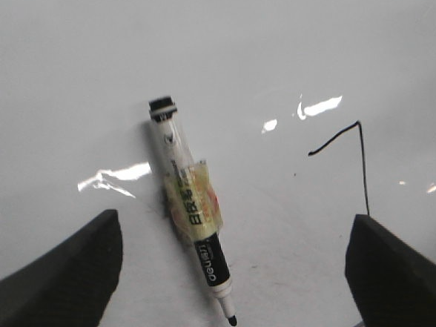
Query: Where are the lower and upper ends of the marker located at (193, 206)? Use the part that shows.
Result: (234, 326) and (156, 99)
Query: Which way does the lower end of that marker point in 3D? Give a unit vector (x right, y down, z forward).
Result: (0.31, 0.93, 0.17)
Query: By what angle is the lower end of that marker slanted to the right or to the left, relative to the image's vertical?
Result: 19° to the right
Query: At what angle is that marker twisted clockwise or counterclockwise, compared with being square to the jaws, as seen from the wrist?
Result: 21° counterclockwise
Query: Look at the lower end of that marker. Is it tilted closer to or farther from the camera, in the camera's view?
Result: farther from the camera
